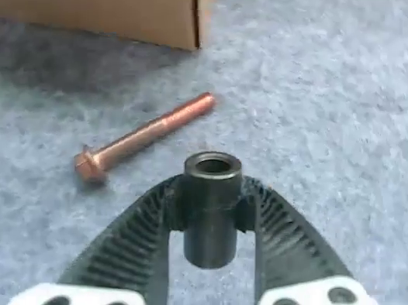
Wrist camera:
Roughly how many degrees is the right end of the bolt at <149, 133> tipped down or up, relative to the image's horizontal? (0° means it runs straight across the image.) Up by 30°
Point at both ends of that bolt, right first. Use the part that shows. <214, 96> and <77, 174>
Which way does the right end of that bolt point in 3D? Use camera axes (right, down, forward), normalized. (0.85, -0.52, 0.09)
